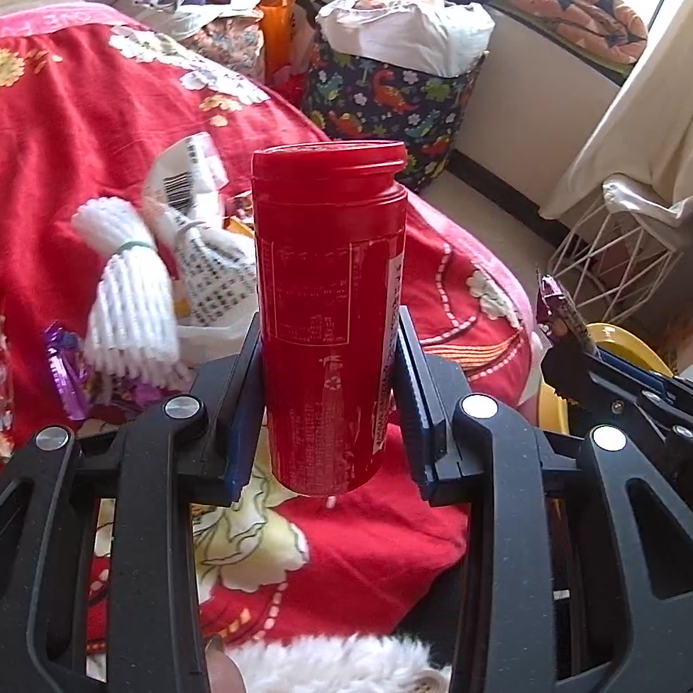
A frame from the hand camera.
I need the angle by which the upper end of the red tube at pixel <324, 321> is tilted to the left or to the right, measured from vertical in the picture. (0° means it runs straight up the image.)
To the left by 1 degree.
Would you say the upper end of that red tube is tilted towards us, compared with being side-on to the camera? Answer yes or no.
Yes.
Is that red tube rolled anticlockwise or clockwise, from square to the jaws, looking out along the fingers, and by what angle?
Anticlockwise by 1 degree.
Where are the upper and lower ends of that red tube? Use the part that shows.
<322, 141> and <326, 498>
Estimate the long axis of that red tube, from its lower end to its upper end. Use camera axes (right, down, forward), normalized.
[0.01, -0.85, -0.53]
